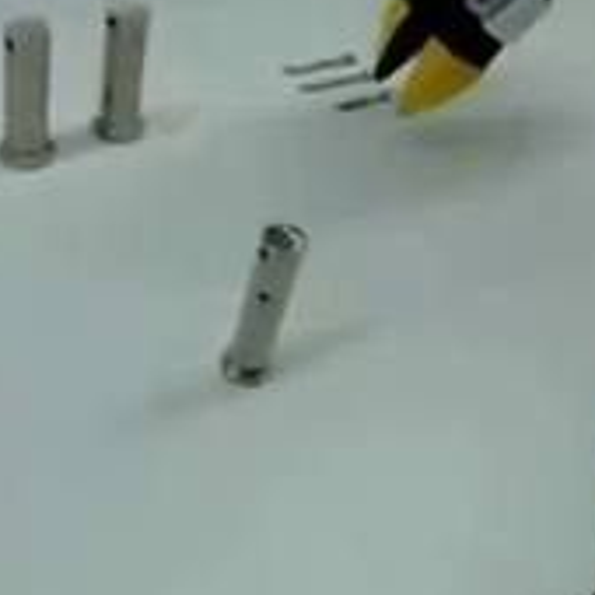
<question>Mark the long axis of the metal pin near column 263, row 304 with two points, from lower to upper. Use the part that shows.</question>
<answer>column 238, row 383 and column 288, row 224</answer>
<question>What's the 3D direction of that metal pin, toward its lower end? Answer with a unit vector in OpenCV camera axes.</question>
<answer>(-0.24, 0.67, 0.70)</answer>
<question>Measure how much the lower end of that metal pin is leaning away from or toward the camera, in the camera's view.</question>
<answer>46 degrees away</answer>
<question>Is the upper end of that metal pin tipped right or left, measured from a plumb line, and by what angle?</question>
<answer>1 degree right</answer>
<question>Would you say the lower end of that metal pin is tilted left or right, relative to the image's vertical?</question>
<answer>left</answer>
